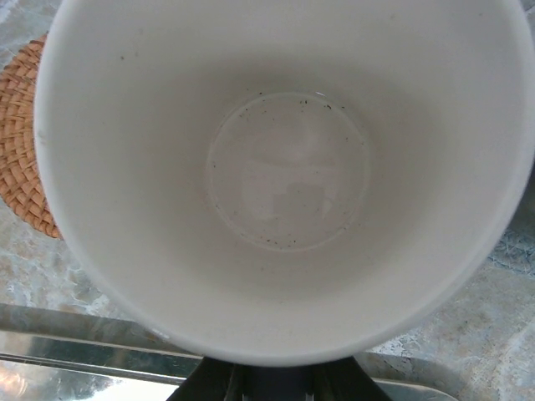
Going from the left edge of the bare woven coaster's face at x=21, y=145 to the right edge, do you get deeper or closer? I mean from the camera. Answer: closer
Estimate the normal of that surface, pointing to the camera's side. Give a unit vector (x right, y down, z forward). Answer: [-0.08, -0.02, -1.00]
